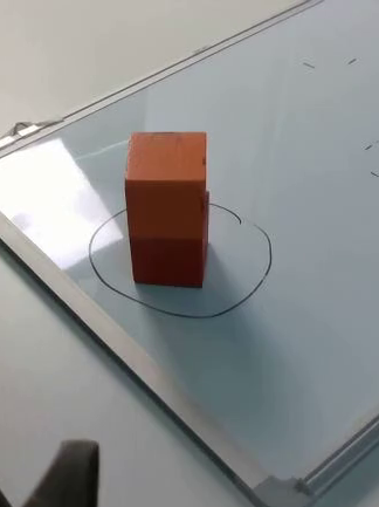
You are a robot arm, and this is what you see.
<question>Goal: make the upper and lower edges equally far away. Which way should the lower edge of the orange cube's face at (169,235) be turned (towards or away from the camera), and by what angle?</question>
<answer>Turn it 46 degrees towards the camera</answer>
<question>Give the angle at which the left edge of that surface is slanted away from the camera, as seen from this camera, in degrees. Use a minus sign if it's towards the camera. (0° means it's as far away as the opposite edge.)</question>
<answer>3</answer>
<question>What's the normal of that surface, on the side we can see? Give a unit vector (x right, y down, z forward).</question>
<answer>(-0.02, 0.74, -0.67)</answer>
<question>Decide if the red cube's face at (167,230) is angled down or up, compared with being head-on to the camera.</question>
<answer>Down</answer>
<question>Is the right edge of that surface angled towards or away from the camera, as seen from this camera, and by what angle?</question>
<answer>3 degrees towards the camera</answer>
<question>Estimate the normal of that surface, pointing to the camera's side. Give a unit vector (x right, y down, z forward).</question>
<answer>(-0.02, 0.74, -0.67)</answer>
